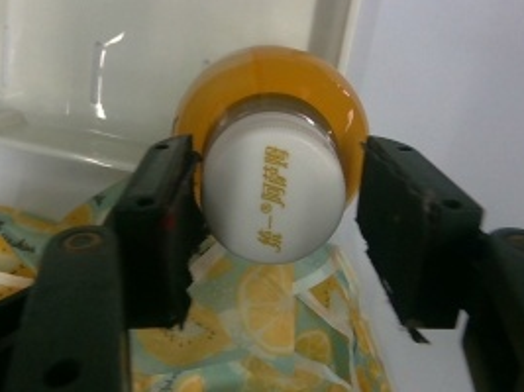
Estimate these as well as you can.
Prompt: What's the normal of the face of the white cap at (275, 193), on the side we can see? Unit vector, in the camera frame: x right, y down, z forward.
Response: [-0.02, 0.39, -0.92]

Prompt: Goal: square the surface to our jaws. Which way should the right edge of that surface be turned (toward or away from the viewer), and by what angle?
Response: turn it away from the viewer by 4°

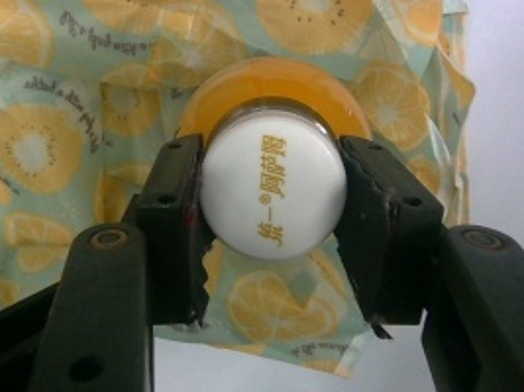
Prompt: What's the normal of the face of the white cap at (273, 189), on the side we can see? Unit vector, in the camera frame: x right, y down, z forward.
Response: [-0.01, 0.28, -0.96]

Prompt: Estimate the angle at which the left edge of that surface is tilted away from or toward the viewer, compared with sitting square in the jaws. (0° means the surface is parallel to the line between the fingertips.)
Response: away by 4°

